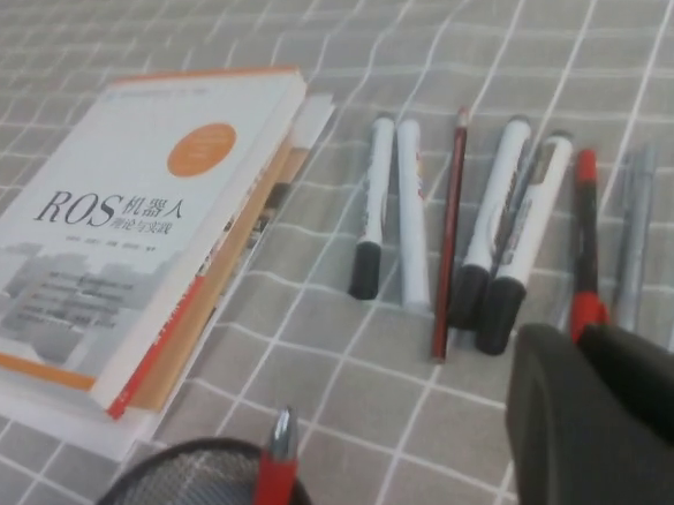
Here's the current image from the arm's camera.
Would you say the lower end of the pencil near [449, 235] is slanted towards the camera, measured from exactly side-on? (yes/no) yes
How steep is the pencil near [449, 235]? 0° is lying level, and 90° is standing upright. 0°
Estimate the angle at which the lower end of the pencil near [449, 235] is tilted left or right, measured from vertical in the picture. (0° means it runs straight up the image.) 6° left
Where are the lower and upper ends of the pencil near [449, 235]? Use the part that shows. [436, 360] and [463, 107]
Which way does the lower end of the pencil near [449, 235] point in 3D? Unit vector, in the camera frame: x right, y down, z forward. x=-0.18, y=0.77, z=-0.61
